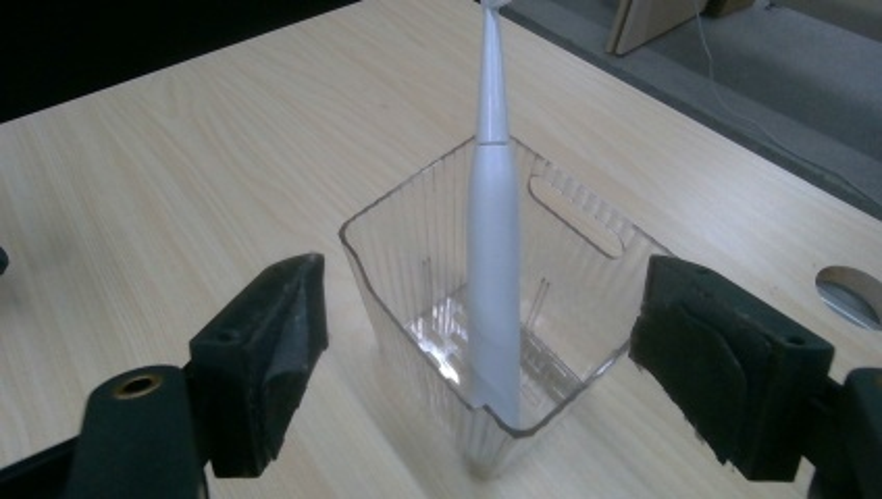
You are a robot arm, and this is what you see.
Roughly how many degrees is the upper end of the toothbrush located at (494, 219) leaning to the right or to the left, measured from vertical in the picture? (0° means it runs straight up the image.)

1 deg to the left.

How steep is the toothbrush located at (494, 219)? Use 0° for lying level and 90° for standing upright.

40 deg.

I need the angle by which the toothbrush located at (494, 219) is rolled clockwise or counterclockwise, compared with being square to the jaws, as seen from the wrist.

1 deg counterclockwise.

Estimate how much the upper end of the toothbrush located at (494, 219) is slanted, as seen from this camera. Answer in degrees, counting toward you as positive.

1

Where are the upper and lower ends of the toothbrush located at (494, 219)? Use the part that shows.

(491, 0) and (496, 426)

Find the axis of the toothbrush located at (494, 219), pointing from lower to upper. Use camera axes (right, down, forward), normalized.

x=-0.02, y=-1.00, z=-0.07

